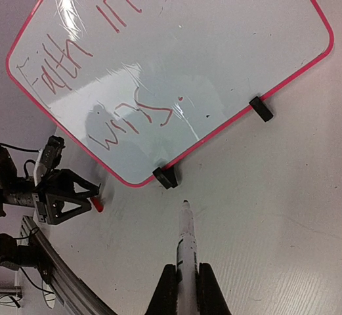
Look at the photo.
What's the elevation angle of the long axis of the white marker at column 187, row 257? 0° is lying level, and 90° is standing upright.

42 deg

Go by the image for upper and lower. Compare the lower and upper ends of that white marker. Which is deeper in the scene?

upper

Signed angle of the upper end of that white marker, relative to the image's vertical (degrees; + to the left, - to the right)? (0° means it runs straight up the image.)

0

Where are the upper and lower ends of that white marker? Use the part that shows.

column 187, row 200 and column 187, row 314

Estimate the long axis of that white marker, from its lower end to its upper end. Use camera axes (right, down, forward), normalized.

[0.07, -0.30, 0.95]

